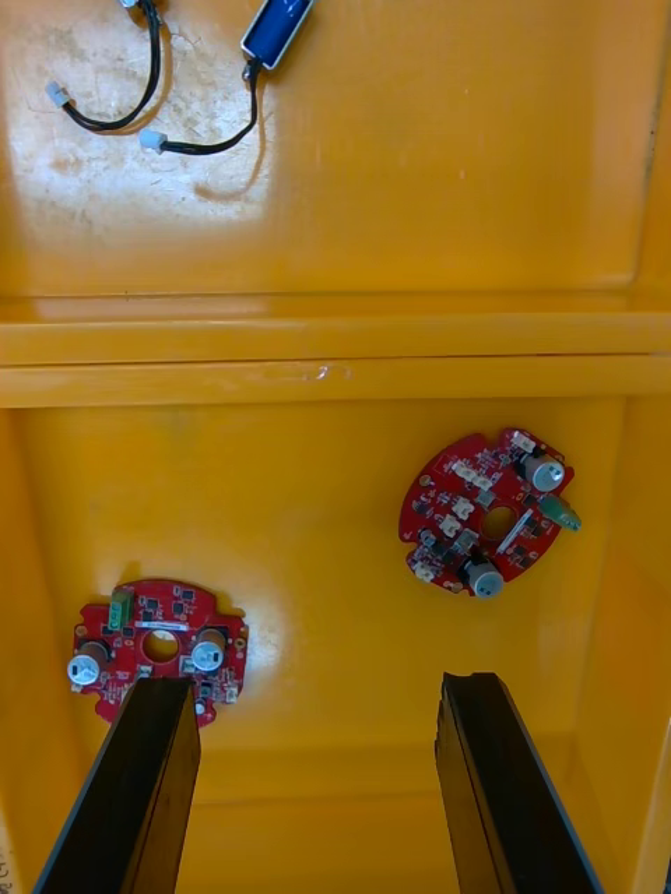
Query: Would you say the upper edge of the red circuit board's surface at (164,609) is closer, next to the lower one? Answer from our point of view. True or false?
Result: True
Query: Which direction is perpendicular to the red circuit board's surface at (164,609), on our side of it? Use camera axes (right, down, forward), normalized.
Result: (0.08, 0.18, -0.98)
